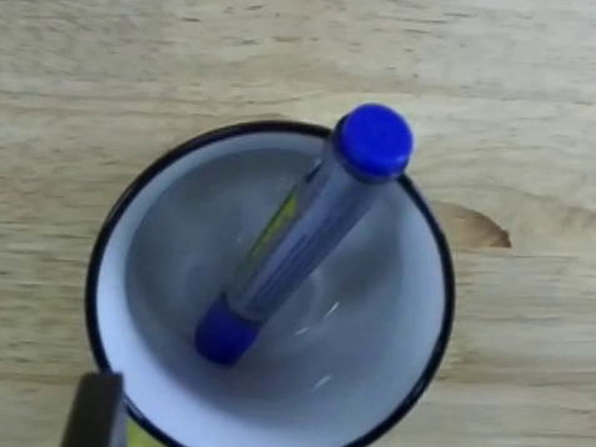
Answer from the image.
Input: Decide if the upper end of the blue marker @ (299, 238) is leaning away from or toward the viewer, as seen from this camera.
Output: toward the viewer
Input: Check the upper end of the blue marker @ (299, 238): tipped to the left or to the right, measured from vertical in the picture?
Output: to the right
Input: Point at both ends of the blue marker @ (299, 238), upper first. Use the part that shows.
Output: (397, 113) and (205, 358)
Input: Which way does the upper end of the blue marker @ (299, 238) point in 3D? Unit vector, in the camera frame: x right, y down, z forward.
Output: x=0.36, y=-0.47, z=-0.80
